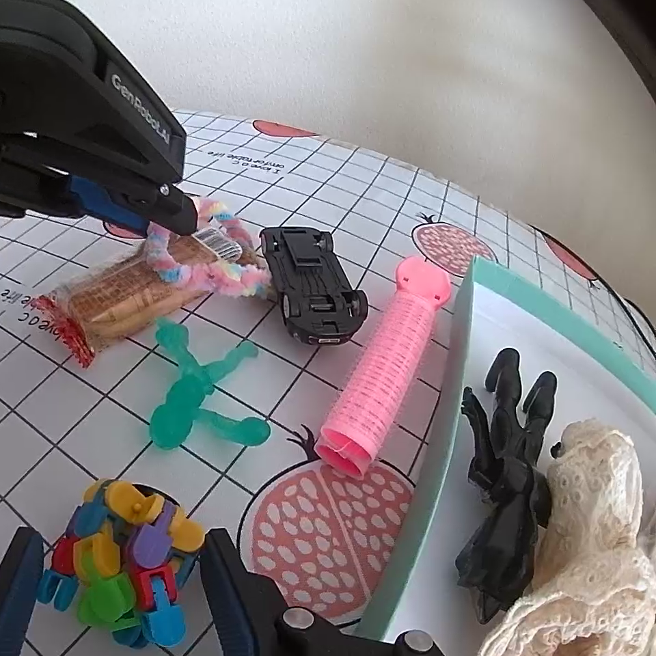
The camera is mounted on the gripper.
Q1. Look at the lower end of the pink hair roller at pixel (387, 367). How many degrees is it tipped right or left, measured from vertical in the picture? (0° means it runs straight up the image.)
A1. left by 25 degrees

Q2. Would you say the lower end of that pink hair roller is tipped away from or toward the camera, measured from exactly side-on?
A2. toward the camera

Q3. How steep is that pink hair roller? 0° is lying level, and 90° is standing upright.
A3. 3 degrees

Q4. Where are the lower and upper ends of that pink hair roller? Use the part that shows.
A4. (334, 467) and (430, 262)

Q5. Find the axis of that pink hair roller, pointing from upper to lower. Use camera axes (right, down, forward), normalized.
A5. x=-0.41, y=0.61, z=-0.68

